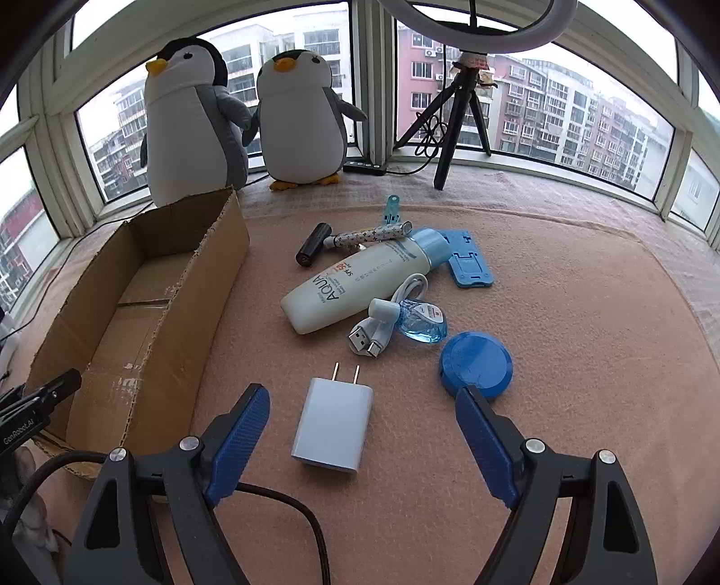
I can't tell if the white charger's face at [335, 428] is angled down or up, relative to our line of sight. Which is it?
Up

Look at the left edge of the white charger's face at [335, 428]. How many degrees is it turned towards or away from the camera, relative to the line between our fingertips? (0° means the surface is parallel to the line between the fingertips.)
1° away

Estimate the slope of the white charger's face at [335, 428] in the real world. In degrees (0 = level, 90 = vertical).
2°

